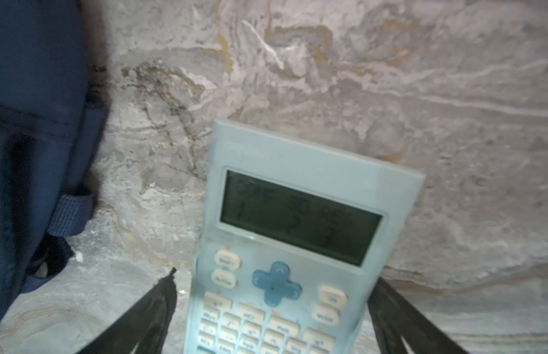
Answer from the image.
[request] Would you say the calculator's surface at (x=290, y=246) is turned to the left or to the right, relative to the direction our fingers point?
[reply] left
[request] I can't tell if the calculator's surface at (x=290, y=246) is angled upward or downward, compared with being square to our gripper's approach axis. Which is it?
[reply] up
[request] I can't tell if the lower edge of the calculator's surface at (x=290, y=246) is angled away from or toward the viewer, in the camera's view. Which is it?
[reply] away
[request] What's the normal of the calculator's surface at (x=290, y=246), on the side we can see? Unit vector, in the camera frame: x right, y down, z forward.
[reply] x=-0.16, y=0.26, z=-0.95
